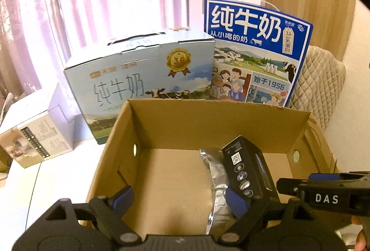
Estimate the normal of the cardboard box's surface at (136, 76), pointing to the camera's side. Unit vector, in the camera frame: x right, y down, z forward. [0.35, 0.66, -0.66]
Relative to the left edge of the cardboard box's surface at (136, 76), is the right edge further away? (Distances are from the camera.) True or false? True.
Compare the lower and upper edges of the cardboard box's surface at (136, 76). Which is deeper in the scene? The lower edge.
